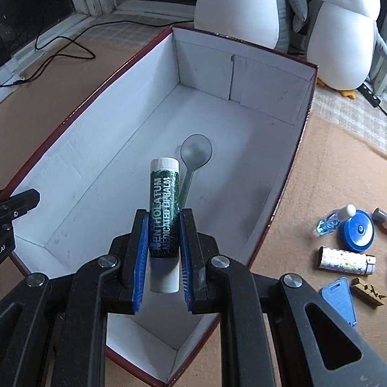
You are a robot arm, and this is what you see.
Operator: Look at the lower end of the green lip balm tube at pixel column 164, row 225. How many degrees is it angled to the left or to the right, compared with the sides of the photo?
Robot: 0 deg
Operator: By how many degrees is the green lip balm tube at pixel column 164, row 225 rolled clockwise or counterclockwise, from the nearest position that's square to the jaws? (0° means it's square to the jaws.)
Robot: 0 deg
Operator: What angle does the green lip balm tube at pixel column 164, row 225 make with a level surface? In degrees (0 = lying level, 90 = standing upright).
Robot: 12 deg
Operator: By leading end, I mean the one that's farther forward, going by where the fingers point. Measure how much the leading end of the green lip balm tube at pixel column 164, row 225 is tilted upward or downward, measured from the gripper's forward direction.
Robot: 53 deg upward
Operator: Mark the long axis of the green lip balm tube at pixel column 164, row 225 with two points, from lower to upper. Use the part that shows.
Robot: column 164, row 293 and column 164, row 157
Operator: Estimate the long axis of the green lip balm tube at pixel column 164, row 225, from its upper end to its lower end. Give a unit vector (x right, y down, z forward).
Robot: x=0.04, y=0.98, z=-0.21
